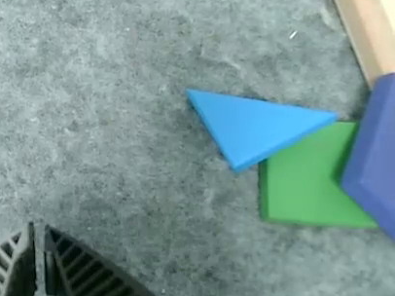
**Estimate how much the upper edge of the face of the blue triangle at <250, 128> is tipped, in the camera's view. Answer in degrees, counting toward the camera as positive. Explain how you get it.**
Normal (right, down, forward): [-0.19, -0.32, -0.93]
Result: -21

